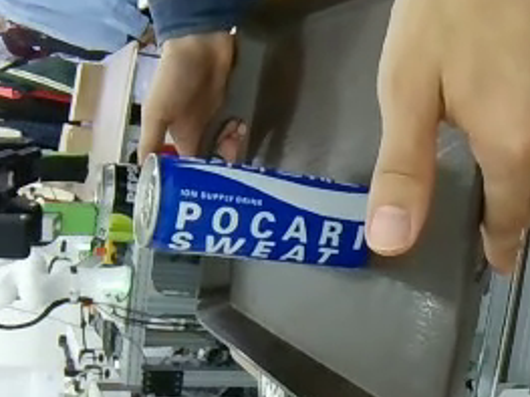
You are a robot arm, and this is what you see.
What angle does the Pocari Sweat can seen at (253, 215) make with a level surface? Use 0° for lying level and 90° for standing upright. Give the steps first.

Ends: left (134, 201); right (372, 231)
Axis, right to left (right, down, forward): x=-0.92, y=-0.14, z=-0.36
Up: x=-0.93, y=-0.11, z=-0.36
Result: 89°.

